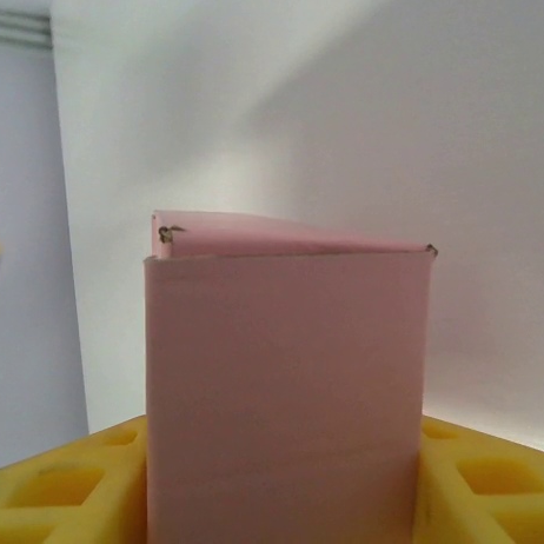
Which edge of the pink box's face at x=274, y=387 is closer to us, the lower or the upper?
upper
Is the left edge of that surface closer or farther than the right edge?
closer
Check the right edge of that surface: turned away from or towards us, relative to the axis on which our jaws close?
away
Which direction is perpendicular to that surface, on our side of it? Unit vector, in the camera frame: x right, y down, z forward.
x=0.21, y=0.17, z=-0.96
